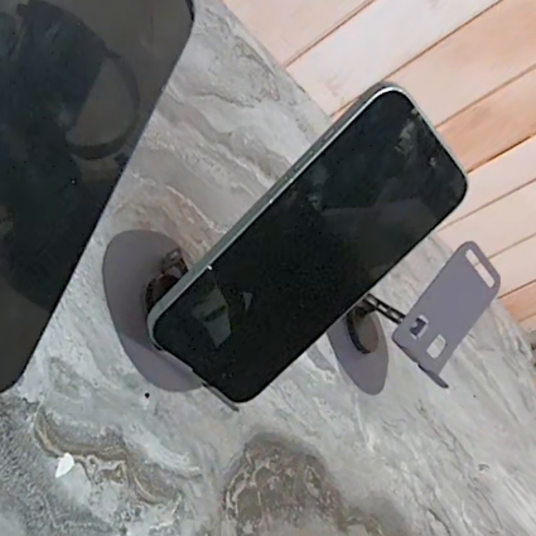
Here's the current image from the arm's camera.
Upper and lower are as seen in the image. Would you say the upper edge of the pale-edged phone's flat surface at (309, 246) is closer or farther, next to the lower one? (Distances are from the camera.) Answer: Closer
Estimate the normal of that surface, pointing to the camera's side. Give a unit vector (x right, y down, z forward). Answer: [0.29, 0.49, -0.82]
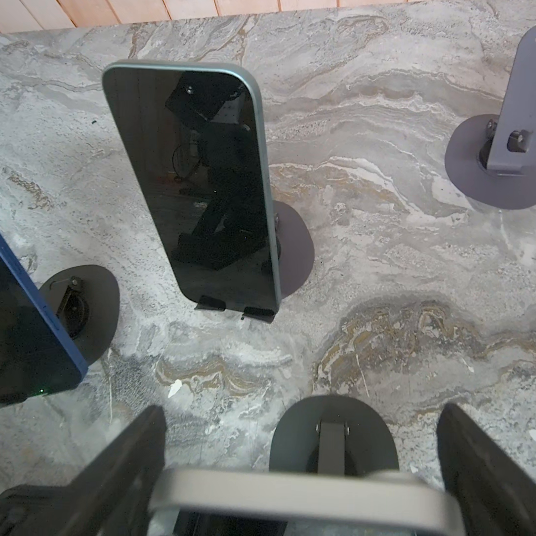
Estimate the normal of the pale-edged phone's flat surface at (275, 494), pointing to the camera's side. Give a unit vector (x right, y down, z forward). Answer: [-0.19, -0.46, -0.87]
